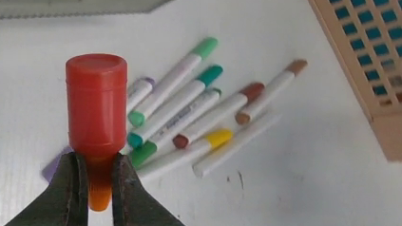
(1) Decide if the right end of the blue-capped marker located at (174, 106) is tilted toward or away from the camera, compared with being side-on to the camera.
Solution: away
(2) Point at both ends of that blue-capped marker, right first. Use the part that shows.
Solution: (220, 66) and (129, 144)
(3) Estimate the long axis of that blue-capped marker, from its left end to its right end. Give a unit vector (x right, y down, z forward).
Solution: [0.58, -0.55, 0.60]
